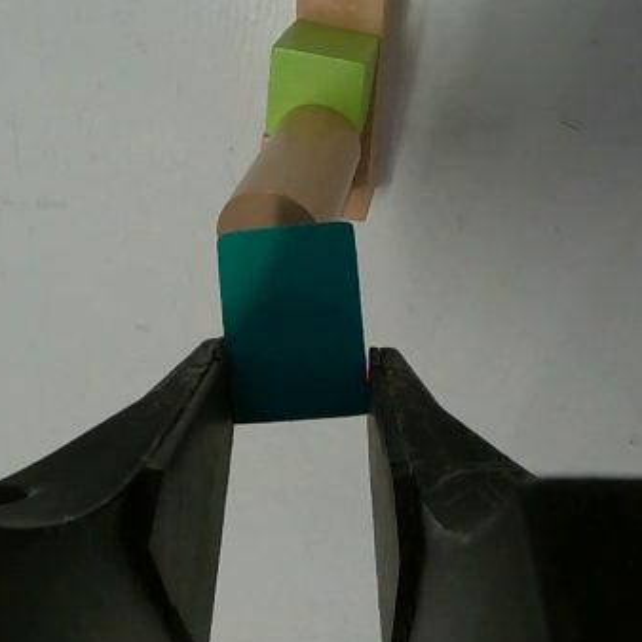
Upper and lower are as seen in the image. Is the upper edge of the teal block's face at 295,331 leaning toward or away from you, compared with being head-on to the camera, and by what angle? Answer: toward by 5 degrees
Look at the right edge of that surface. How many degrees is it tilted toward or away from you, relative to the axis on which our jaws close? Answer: away by 1 degree
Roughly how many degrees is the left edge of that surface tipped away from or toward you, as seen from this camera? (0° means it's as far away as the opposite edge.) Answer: away by 2 degrees
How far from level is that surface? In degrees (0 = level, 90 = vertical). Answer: 35 degrees
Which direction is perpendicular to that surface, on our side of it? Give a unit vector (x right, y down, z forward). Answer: (0.00, 0.07, -1.00)
